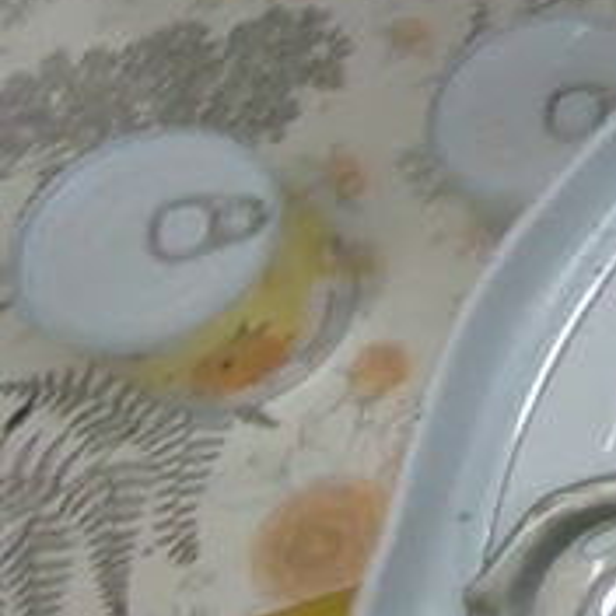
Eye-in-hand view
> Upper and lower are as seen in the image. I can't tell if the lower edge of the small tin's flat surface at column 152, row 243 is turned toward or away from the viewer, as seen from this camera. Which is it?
Toward
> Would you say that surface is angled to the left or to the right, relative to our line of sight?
Left
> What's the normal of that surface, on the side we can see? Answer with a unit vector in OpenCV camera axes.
(-0.38, -0.36, -0.86)
